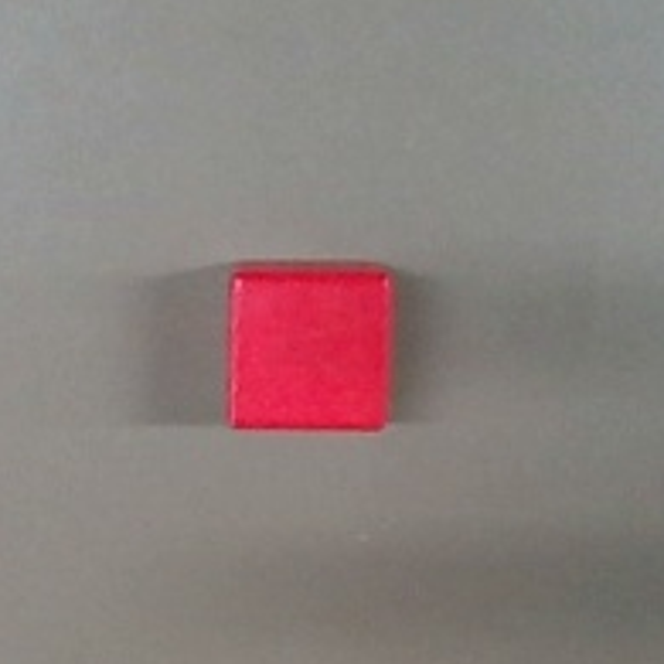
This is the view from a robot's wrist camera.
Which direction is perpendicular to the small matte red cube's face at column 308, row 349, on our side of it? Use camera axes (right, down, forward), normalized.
x=0.07, y=0.05, z=-1.00

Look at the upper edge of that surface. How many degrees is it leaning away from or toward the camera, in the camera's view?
4 degrees toward the camera.

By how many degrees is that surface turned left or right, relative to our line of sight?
3 degrees right.

